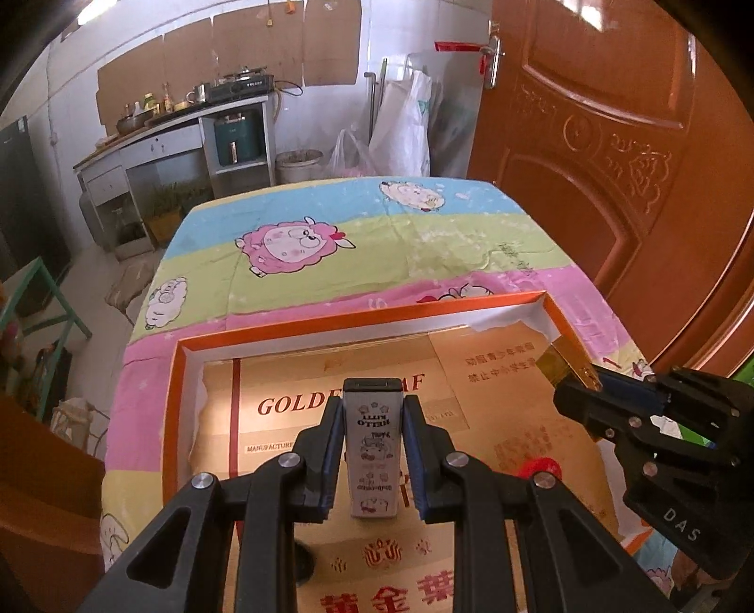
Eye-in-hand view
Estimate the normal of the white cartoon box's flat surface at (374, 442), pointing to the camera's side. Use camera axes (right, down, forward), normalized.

[-0.02, 0.13, -0.99]

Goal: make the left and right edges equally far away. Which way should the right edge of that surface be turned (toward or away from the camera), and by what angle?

Turn it away from the camera by 2°

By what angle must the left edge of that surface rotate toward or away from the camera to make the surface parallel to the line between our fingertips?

Turn it toward the camera by 3°

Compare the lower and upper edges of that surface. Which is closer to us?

The upper edge

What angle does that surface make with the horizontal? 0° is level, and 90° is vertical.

52°

